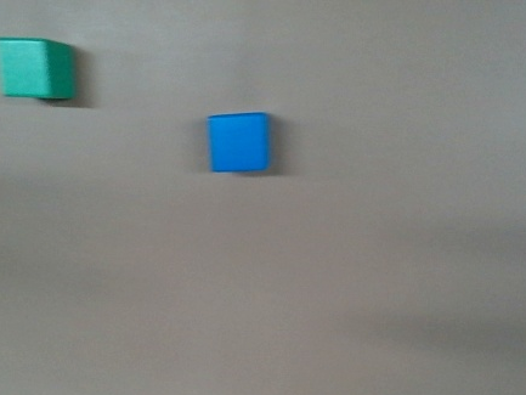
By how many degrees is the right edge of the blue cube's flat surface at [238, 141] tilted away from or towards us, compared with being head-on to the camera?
10° towards.
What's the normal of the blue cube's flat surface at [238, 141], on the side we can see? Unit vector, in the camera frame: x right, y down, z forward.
[-0.13, 0.20, -0.97]
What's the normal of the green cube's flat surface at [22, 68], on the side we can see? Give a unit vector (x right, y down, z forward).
[-0.12, 0.17, -0.98]
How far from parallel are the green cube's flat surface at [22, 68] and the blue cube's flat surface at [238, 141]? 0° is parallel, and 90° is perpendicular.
2°.
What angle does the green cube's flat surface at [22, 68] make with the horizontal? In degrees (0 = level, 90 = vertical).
1°.
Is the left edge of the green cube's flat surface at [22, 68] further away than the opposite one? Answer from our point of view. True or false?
True.
